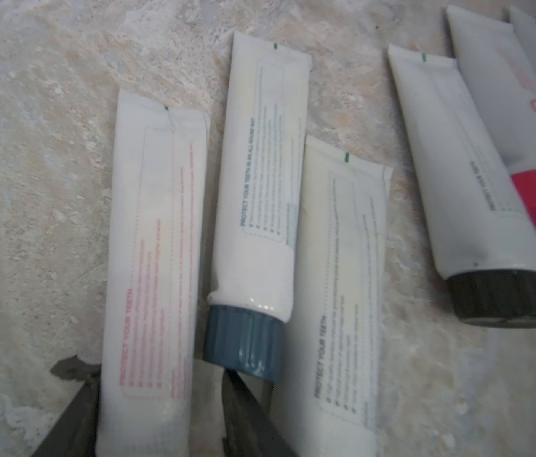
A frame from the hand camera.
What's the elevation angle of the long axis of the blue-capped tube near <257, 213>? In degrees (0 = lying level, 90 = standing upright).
4°

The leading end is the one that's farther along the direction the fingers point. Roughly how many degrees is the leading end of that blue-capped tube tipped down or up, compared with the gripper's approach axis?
up by 42°

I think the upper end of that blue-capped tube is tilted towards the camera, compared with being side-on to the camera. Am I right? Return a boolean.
false

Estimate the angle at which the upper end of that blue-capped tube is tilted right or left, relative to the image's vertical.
right by 6°

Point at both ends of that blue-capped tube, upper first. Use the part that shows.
<277, 26> and <238, 381>

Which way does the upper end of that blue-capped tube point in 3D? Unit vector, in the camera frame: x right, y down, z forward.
[0.08, -0.91, 0.42]

